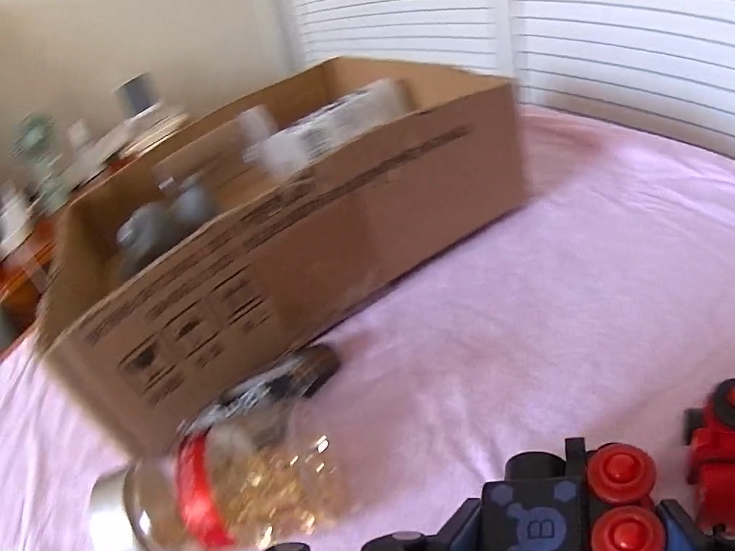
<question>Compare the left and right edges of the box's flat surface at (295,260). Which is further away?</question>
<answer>right</answer>
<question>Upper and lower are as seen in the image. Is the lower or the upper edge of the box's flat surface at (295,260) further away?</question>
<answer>lower</answer>
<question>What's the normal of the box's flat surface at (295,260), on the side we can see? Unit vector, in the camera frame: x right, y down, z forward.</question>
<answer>[0.47, 0.36, -0.80]</answer>
